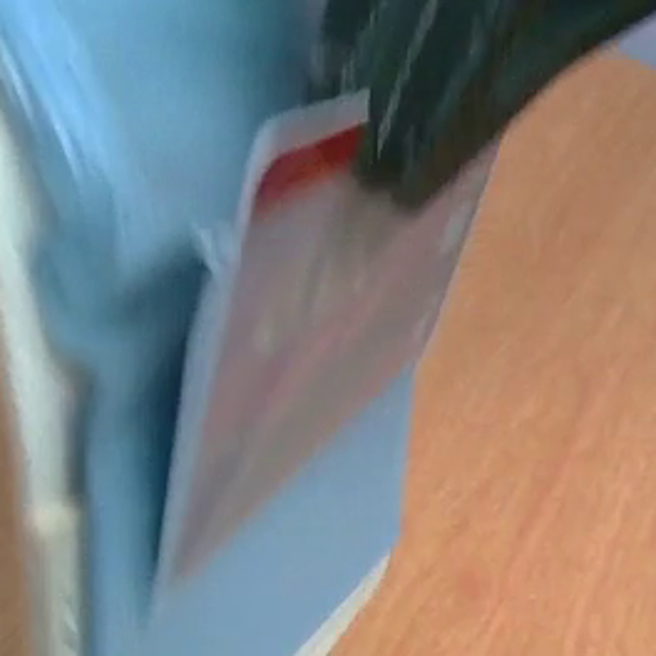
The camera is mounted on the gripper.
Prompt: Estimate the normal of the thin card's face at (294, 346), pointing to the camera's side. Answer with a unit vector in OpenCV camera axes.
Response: (0.84, 0.44, -0.32)

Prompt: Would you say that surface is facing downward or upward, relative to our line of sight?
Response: Down.

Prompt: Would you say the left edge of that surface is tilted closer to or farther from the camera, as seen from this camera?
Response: Closer.

